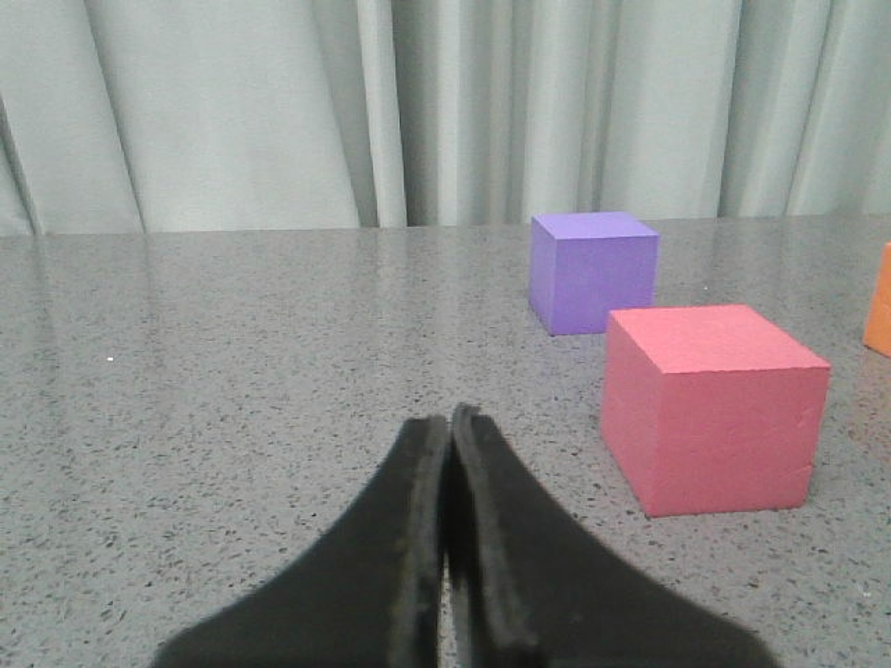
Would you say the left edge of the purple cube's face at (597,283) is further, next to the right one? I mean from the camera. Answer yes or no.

No

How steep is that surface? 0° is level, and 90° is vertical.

90 deg

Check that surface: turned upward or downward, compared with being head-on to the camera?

Down

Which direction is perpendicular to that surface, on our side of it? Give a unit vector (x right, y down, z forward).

[0.09, 0.40, -0.91]

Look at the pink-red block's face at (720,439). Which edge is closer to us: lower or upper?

Upper

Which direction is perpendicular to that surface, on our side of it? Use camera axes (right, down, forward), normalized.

[0.05, 0.39, -0.92]

